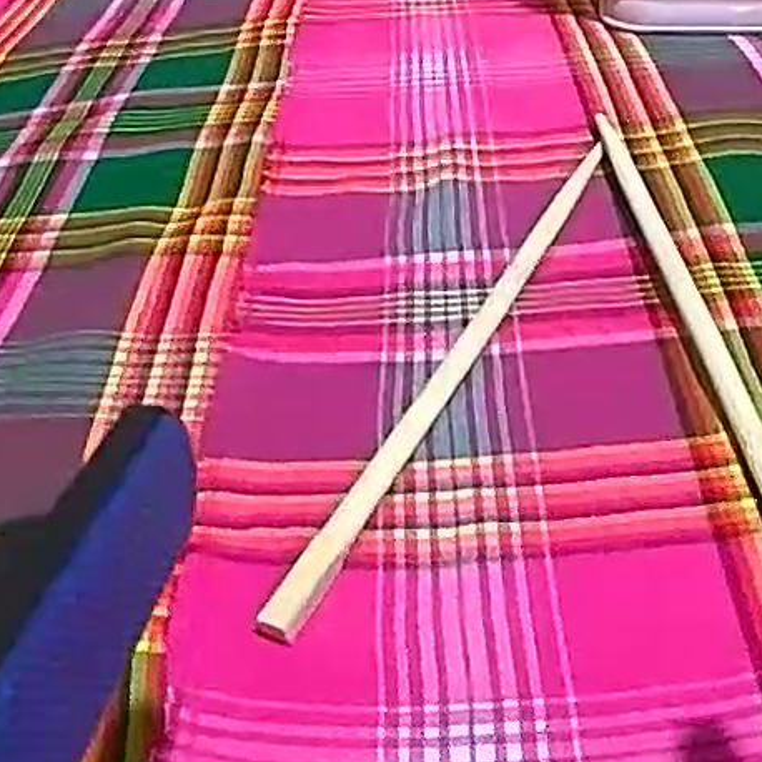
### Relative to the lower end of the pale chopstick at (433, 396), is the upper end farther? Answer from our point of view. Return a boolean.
True

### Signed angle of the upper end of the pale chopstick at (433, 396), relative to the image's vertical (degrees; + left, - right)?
-34

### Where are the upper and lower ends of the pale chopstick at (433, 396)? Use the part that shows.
(599, 151) and (266, 636)

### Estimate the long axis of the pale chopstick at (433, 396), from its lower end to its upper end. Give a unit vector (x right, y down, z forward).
(0.47, -0.62, 0.63)

